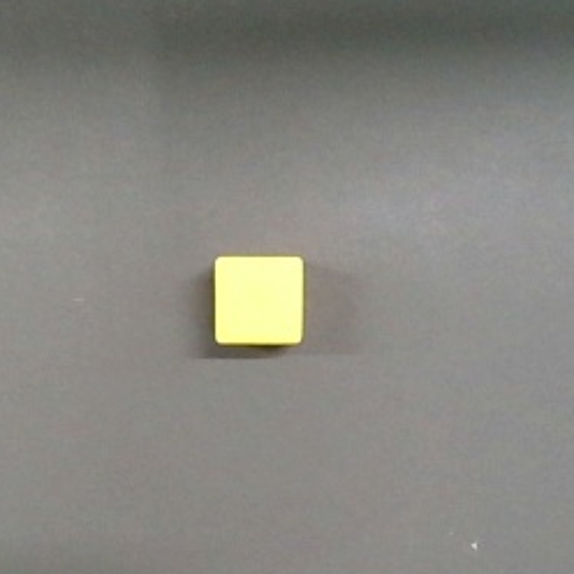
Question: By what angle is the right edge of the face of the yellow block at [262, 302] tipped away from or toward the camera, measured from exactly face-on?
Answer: 3 degrees away from the camera

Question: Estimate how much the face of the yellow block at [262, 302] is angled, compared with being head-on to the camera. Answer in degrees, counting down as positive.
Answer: -3

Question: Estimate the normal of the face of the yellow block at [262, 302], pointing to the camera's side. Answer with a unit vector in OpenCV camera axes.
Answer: x=0.09, y=-0.07, z=-0.99

